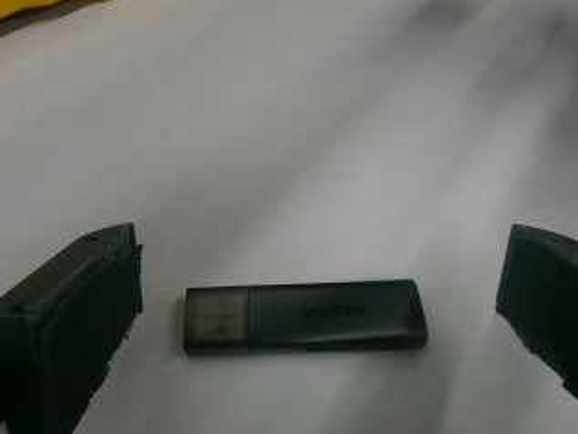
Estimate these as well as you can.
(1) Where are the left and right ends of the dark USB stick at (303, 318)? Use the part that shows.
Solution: (183, 319) and (425, 315)
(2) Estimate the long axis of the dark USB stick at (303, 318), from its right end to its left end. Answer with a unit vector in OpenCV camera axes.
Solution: [-1.00, 0.00, -0.08]
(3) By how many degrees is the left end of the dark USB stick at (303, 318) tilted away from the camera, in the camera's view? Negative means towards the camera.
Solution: -7
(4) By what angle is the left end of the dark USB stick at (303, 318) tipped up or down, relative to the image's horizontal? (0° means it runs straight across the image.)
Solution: 1° down
